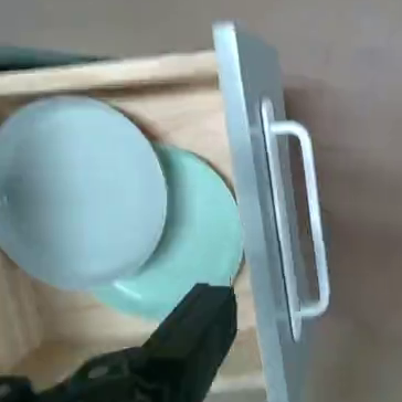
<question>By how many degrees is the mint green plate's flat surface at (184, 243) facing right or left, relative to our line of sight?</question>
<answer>24° left.</answer>
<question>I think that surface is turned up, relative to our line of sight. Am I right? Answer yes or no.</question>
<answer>No.</answer>
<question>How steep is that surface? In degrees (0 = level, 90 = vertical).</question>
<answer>1°.</answer>
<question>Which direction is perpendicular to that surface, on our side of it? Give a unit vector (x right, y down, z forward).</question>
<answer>[-0.36, 0.26, -0.90]</answer>
